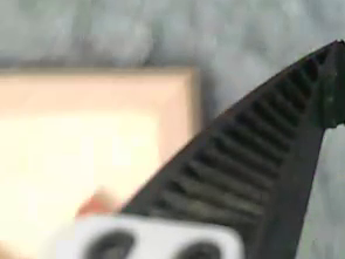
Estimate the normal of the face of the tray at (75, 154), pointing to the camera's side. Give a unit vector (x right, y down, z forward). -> [-0.32, 0.38, -0.87]
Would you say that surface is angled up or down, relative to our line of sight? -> down
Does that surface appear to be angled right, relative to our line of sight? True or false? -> false
